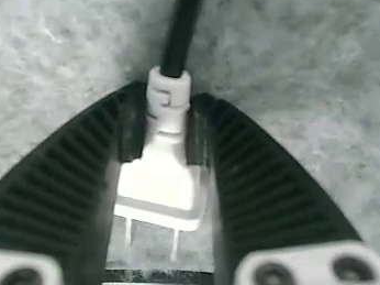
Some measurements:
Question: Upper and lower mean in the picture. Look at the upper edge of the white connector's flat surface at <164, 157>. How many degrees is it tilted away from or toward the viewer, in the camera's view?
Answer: 40° toward.

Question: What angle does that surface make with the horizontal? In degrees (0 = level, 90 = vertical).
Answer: 9°.

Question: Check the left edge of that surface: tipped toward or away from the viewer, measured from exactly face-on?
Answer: Away.

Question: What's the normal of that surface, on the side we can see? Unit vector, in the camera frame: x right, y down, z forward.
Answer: x=-0.12, y=0.61, z=-0.78

